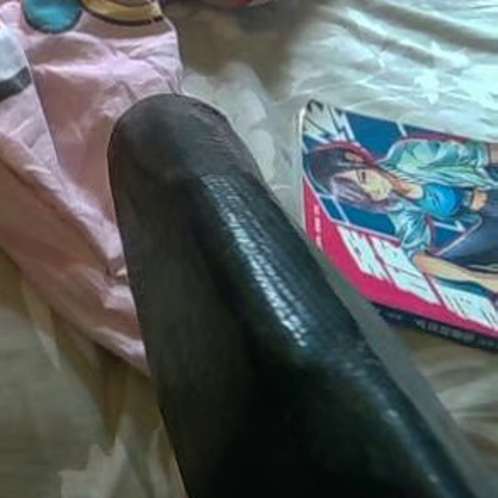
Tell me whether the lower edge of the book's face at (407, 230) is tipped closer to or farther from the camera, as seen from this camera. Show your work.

Normal (right, down, forward): x=0.34, y=-0.51, z=-0.79
Result: closer to the camera

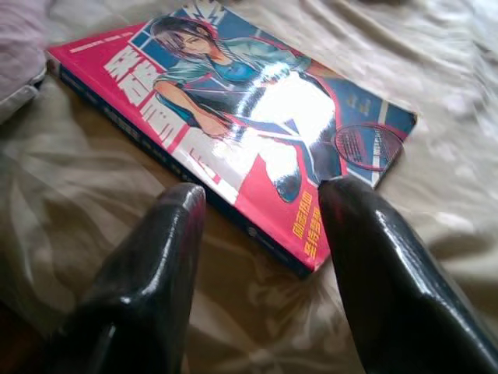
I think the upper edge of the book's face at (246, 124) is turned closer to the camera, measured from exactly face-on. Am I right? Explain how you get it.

Normal (right, down, forward): x=0.20, y=-0.56, z=-0.81
Result: no

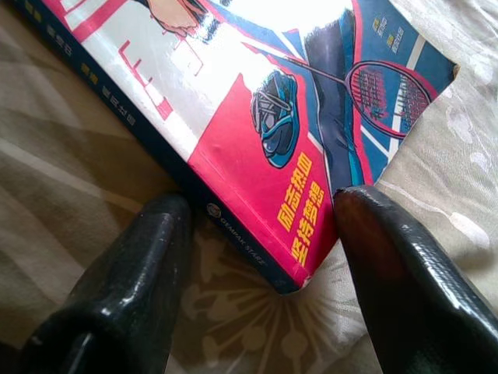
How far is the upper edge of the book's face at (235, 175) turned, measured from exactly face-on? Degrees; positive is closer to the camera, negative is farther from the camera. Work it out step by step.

Normal (right, down, forward): x=0.47, y=-0.29, z=-0.84
Result: -21

